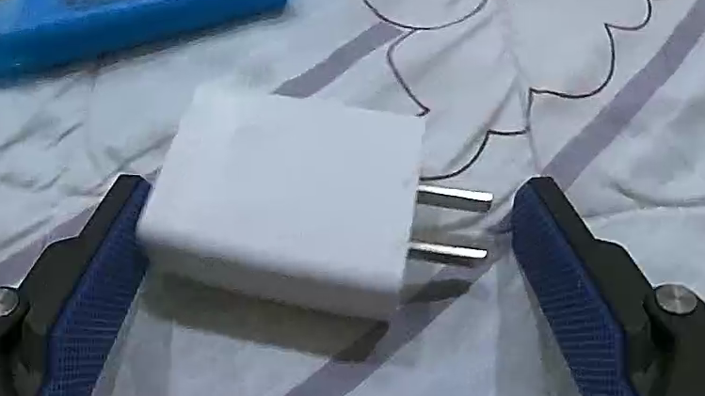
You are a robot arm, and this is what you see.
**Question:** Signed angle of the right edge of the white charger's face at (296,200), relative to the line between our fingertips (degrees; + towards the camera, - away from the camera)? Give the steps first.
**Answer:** Normal (right, down, forward): x=0.00, y=-0.43, z=-0.90
Line between the fingertips: x=1.00, y=0.00, z=0.04
Result: 2

